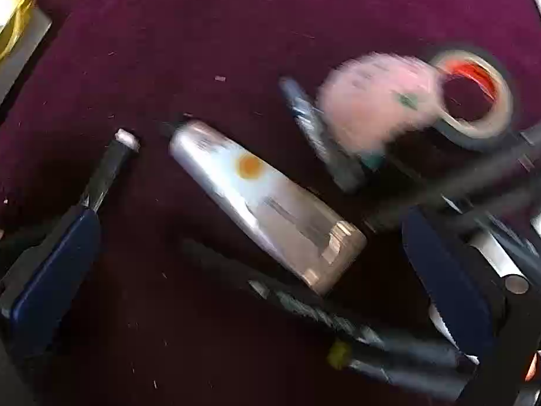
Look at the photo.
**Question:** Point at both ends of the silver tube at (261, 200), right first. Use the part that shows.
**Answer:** (346, 269) and (178, 127)

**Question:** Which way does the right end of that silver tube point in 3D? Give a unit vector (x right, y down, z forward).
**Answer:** (0.76, 0.65, -0.06)

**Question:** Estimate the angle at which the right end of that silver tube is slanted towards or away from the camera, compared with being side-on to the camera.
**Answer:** 5° towards the camera

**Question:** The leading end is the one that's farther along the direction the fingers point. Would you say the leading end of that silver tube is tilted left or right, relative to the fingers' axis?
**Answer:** Left

